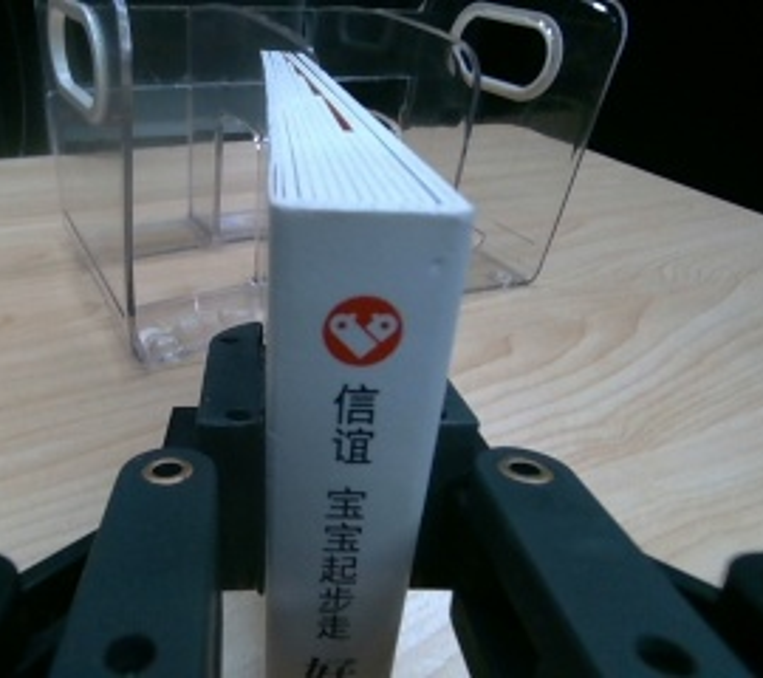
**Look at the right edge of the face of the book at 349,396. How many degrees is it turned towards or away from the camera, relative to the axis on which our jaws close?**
towards by 4°

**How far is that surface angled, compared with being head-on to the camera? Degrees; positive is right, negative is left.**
5

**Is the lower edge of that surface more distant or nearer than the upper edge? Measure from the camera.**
more distant

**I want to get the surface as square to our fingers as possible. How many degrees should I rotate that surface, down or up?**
turn it up by 9°

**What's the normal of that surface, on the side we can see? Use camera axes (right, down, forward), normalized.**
x=0.13, y=0.44, z=-0.89

